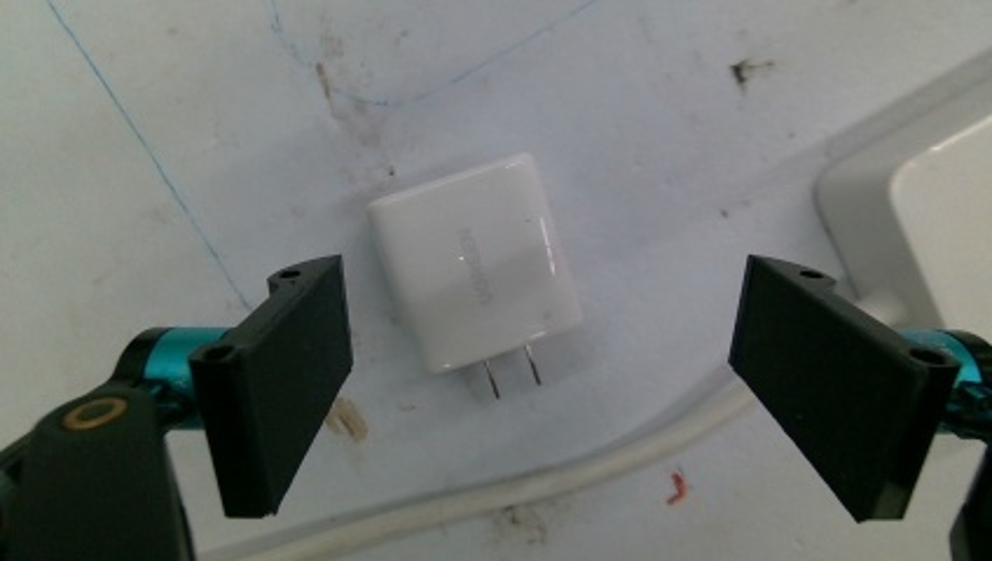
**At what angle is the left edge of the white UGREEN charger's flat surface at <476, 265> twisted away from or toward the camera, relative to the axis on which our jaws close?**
toward by 3 degrees

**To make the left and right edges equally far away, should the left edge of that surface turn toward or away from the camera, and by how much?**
turn it away from the camera by 1 degree

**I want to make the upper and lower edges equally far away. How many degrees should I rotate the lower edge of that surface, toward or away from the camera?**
turn it toward the camera by 5 degrees

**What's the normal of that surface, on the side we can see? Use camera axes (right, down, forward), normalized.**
(0.05, 0.12, -0.99)

